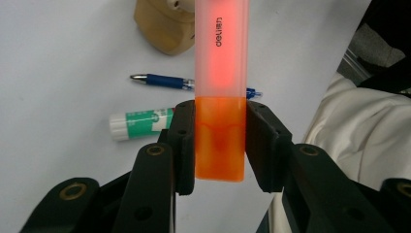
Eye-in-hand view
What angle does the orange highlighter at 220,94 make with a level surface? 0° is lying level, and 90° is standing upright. 17°
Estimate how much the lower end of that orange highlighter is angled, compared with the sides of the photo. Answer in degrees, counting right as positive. -3
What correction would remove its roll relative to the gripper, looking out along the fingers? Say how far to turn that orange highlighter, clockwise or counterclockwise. Turn it 2° counterclockwise
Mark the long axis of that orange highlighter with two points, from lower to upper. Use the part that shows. 216,180 and 224,0
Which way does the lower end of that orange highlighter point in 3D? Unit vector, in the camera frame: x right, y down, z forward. x=-0.03, y=0.99, z=0.15
